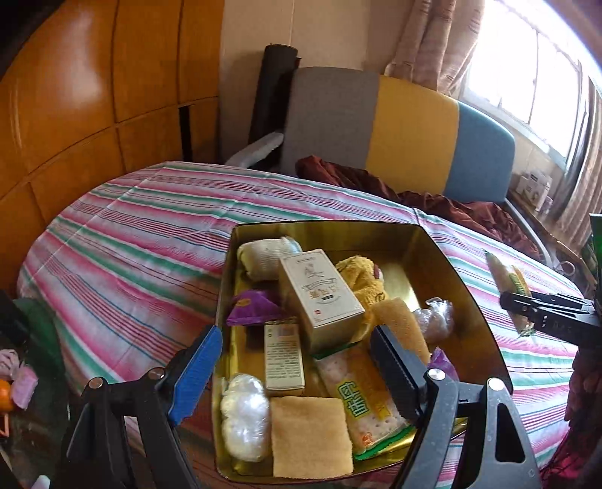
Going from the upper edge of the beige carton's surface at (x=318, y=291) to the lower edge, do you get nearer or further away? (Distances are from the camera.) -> Nearer
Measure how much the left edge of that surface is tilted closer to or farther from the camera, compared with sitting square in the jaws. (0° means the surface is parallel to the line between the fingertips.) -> 1 deg closer
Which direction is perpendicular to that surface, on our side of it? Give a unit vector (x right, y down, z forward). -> (0.05, -0.80, -0.59)
